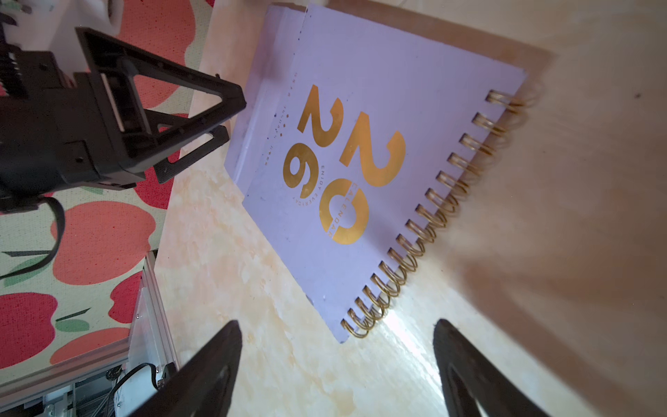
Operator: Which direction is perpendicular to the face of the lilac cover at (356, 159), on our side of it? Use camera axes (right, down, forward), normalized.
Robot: x=-0.62, y=0.01, z=-0.78
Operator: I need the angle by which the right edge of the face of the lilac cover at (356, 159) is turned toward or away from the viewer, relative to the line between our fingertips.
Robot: toward by 38 deg
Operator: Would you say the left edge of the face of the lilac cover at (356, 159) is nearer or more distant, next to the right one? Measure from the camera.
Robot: more distant
